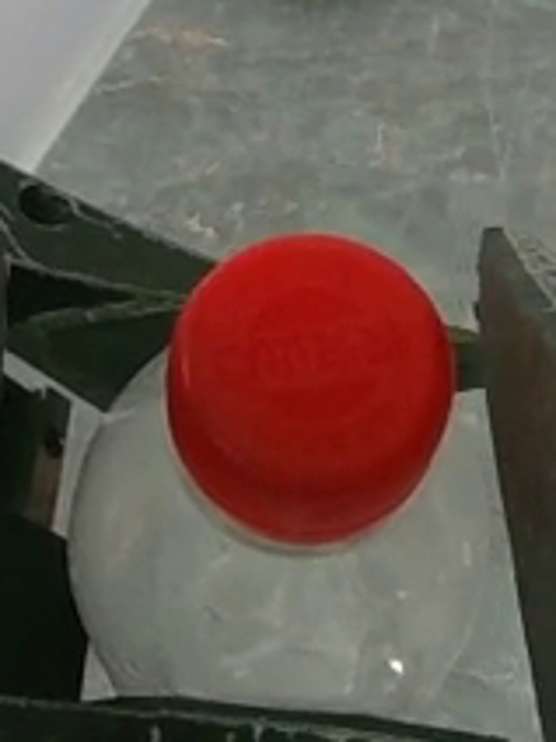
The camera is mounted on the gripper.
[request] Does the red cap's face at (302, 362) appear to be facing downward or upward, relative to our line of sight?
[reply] up
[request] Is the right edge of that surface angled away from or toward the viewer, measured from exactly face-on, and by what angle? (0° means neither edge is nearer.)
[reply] away by 1 degree
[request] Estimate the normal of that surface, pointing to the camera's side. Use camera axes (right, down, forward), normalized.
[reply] (-0.01, -0.27, -0.96)
